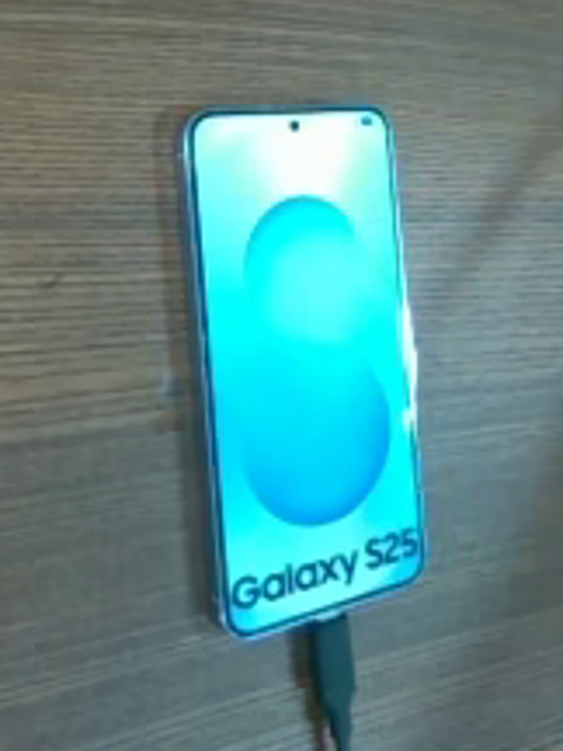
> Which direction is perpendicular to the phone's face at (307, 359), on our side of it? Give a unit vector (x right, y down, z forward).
x=0.50, y=0.09, z=-0.86
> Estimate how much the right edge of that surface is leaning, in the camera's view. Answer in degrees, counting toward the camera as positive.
-32
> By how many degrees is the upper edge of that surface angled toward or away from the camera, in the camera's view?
Toward the camera by 5 degrees
